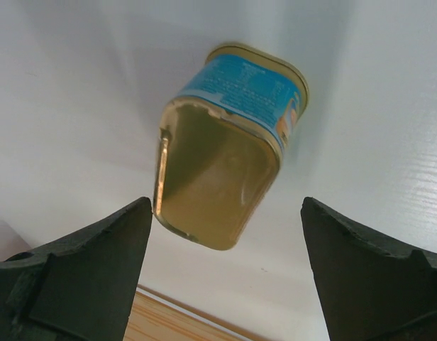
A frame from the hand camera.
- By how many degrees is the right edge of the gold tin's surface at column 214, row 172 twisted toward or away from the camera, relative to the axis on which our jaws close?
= Toward by 20°
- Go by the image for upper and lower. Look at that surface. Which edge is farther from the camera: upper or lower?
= Lower
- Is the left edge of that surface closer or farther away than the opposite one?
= Farther away
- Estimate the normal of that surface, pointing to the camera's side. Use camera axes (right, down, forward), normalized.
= x=-0.37, y=0.62, z=-0.69
